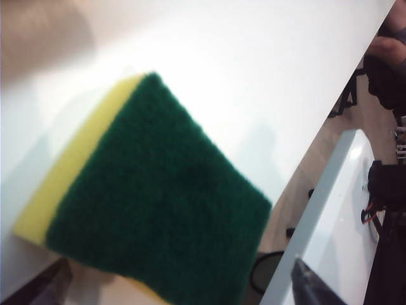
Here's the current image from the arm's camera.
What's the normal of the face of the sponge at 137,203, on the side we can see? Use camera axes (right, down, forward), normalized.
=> (0.74, -0.01, -0.67)
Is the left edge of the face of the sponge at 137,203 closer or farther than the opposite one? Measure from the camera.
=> Closer.
